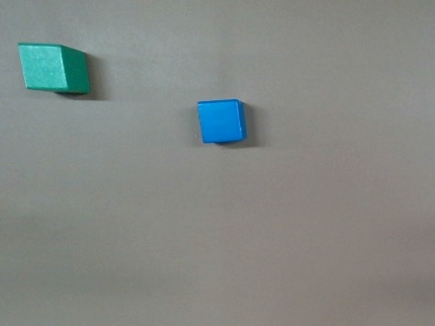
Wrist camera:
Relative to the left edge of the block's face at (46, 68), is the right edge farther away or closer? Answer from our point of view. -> Closer
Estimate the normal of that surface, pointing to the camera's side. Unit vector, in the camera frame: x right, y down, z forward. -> [-0.21, 0.10, -0.97]
